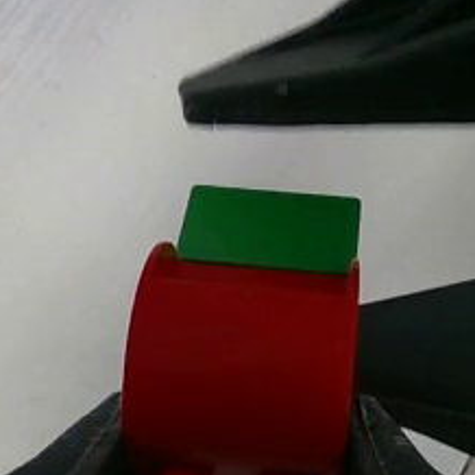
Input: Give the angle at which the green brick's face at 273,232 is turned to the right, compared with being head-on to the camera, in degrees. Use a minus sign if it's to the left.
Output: 2
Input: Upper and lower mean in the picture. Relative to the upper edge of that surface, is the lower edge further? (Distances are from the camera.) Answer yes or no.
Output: No
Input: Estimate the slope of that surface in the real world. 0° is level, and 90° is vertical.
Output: 51 degrees
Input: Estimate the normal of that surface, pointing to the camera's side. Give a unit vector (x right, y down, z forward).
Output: [-0.01, -0.75, -0.66]
